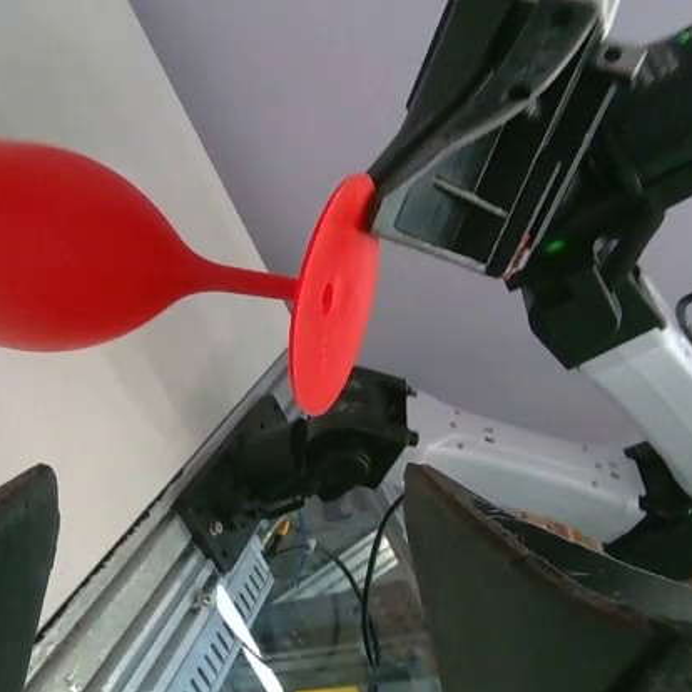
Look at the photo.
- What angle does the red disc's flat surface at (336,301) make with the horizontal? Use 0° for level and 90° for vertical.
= 32°
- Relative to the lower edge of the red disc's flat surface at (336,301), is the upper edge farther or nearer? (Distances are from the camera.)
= nearer
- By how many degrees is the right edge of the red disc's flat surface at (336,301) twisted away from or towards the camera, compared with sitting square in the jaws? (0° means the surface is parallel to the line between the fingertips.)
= 60° away
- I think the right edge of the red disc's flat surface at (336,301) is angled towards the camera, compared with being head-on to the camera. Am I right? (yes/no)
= no
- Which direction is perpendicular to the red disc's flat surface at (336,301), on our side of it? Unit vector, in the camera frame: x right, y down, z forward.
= x=0.93, y=0.20, z=-0.31
